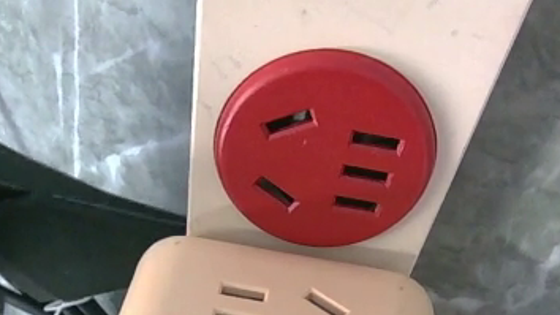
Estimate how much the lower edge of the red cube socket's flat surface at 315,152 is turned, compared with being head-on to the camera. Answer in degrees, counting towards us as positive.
-34
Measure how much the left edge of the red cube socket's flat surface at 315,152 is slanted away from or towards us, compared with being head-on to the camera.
away by 4°
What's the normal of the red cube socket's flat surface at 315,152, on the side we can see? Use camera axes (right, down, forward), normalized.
(-0.09, 0.56, -0.82)
